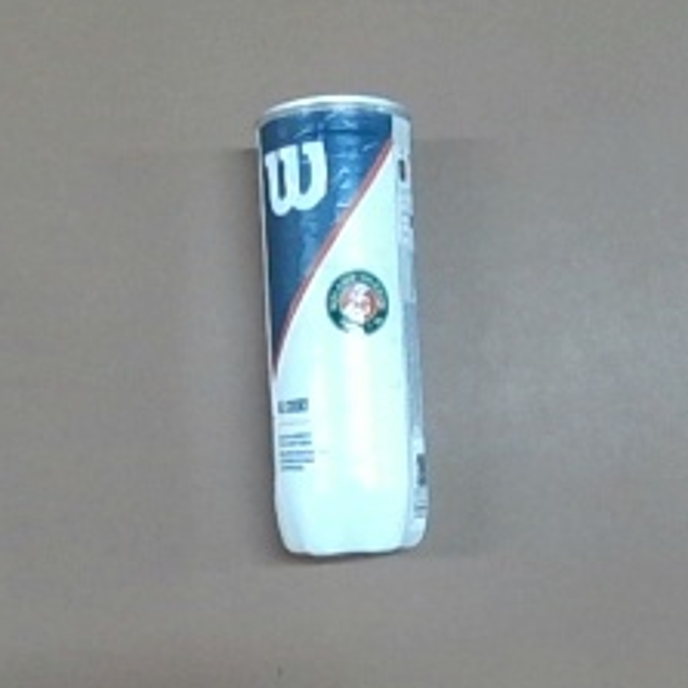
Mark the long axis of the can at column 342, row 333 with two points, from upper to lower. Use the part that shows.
column 332, row 98 and column 352, row 553
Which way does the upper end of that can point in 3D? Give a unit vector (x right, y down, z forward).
[-0.04, -0.99, 0.11]
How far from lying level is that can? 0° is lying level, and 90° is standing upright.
0 degrees
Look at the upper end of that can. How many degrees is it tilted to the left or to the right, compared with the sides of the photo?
3 degrees to the left
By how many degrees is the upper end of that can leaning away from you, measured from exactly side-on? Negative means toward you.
7
